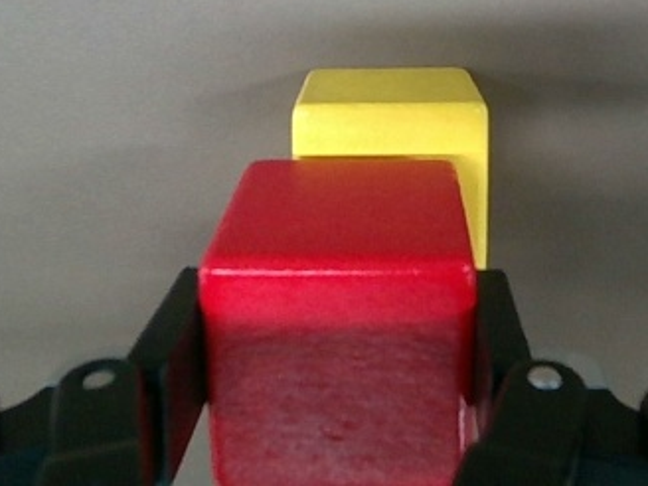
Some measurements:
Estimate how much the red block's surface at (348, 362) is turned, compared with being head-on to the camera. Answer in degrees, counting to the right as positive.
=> -3
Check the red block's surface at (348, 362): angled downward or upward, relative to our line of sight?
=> down
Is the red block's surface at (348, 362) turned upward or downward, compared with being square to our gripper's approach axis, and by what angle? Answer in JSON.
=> {"direction": "down", "degrees": 2}
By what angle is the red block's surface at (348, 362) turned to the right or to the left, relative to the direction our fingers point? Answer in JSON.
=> {"direction": "none", "degrees": 0}
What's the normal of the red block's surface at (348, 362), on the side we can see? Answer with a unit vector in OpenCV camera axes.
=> [-0.08, 0.40, -0.91]
